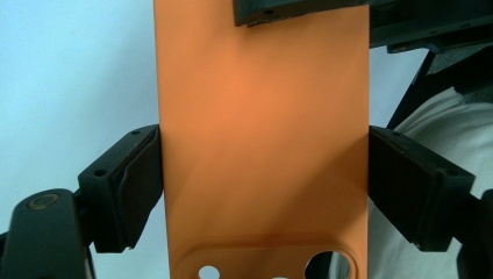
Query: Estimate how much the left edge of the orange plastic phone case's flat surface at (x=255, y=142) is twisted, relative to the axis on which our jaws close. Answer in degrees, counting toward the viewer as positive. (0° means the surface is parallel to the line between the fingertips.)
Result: 2
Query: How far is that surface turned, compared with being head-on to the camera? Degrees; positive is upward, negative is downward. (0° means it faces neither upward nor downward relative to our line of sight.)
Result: -6
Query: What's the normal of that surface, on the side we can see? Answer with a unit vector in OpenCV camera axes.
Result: x=0.03, y=0.09, z=-1.00
